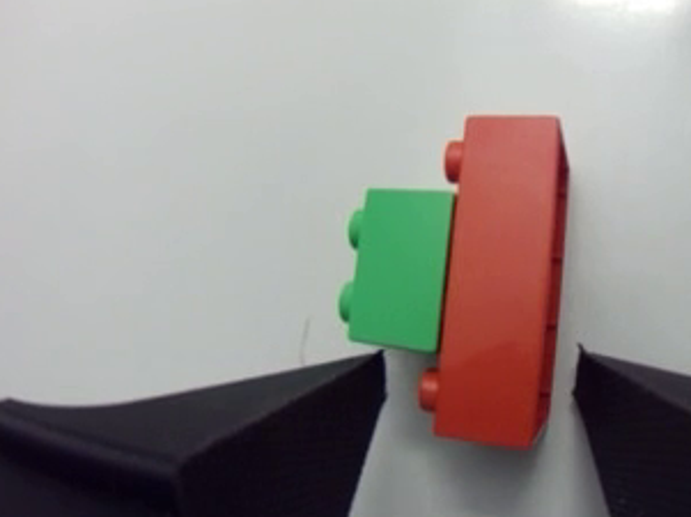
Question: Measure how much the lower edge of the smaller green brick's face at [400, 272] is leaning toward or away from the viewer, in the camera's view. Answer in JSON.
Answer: {"direction": "toward", "degrees": 6}

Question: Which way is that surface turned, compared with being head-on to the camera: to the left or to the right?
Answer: Left

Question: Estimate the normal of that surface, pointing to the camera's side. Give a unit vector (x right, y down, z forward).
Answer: [-0.47, -0.13, -0.87]

